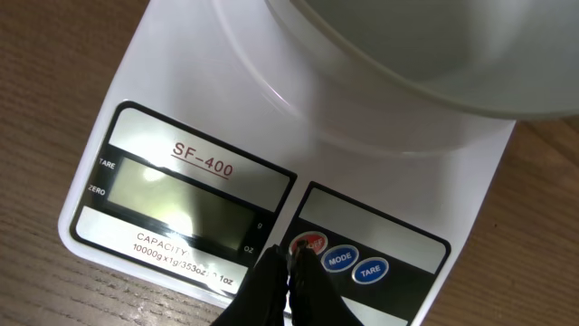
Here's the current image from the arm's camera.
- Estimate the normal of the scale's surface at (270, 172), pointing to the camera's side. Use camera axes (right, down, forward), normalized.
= (0.10, 0.13, -0.99)
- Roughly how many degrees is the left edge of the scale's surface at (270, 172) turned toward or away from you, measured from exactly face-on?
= 2 degrees toward me
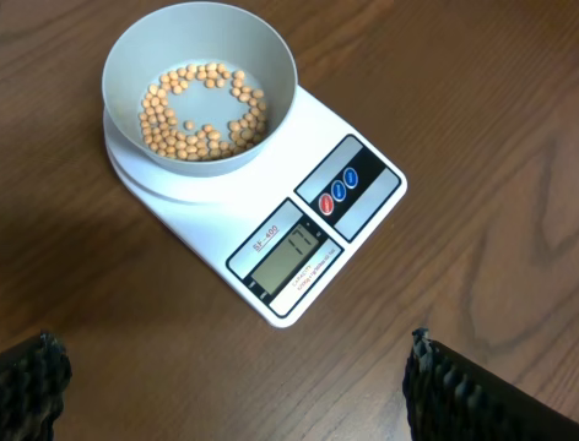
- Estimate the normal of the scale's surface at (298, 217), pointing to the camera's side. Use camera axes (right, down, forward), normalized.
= (0.23, -0.25, -0.94)
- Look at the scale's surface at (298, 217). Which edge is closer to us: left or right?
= the left edge
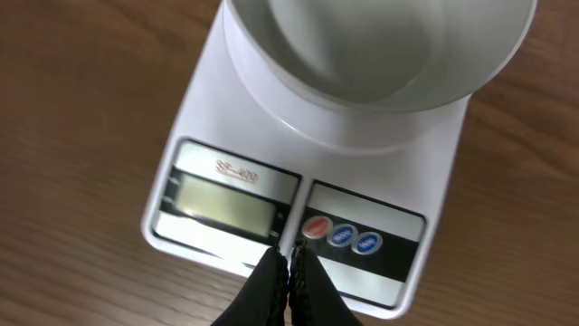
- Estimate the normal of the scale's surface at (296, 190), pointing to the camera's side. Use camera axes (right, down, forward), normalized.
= (0.04, 0.00, -1.00)
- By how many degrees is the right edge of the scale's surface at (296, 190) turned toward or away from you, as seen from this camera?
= 4 degrees away from me
